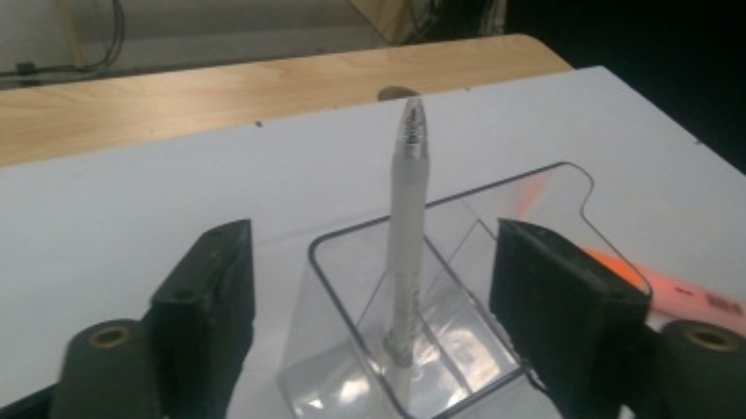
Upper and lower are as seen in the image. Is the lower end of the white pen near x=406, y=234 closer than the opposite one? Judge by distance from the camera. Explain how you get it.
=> Ends: lower x=399, y=366; upper x=412, y=99
Axis, upper to lower (right, down, forward): (0.00, 0.91, 0.41)
Result: No
